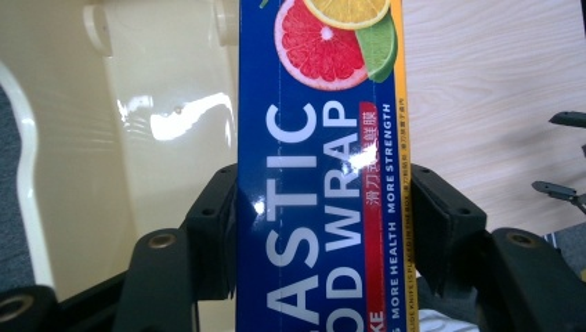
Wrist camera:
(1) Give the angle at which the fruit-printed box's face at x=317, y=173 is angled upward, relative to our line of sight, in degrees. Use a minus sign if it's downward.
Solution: 5
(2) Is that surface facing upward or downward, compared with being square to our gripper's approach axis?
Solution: up
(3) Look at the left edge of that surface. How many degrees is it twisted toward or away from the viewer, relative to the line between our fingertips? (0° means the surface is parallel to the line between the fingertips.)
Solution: toward by 1 degree
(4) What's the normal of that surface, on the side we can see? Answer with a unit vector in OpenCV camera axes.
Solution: x=0.02, y=-0.12, z=-0.99
